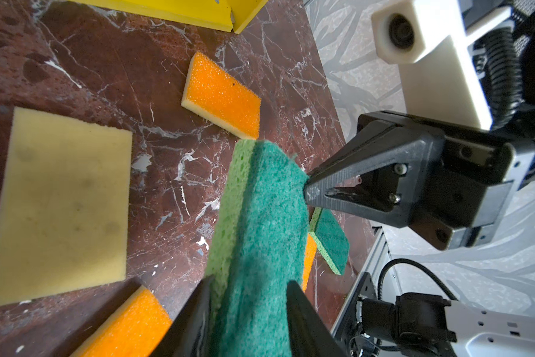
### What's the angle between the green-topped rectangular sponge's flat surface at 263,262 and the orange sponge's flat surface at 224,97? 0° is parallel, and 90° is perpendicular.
4°.

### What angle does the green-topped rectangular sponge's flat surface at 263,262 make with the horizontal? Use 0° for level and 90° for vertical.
6°.

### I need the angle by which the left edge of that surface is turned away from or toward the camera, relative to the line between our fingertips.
Toward the camera by 43°.

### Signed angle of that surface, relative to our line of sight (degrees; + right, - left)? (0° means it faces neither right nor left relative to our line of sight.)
49

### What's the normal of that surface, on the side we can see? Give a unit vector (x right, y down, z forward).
[0.76, -0.11, -0.64]

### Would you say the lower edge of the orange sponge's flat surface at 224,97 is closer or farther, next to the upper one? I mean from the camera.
Closer.

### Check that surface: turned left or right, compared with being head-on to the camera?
Right.

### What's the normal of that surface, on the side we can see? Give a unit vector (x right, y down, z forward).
[0.72, -0.16, -0.68]

